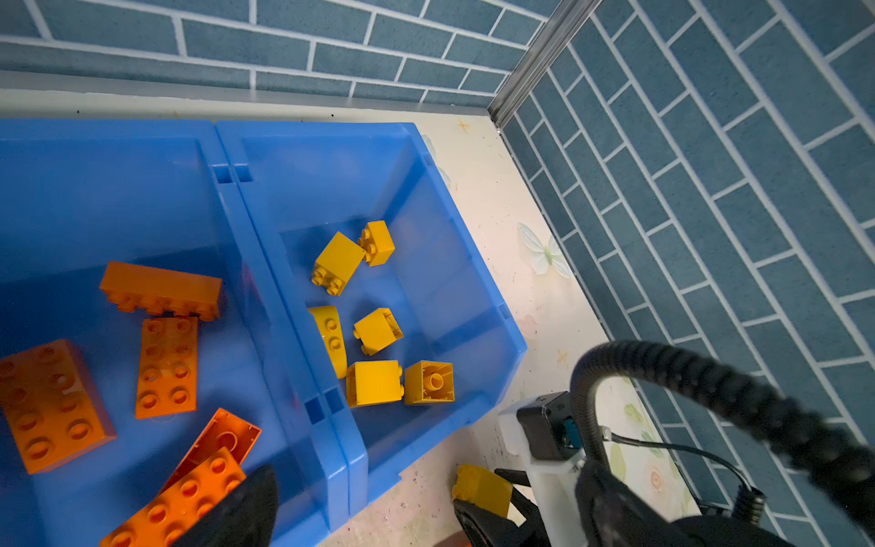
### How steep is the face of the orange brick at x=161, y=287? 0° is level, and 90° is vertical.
5 degrees

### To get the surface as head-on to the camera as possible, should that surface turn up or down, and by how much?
turn it down by 23 degrees

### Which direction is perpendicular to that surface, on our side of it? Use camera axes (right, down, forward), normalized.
x=0.43, y=-0.42, z=-0.80

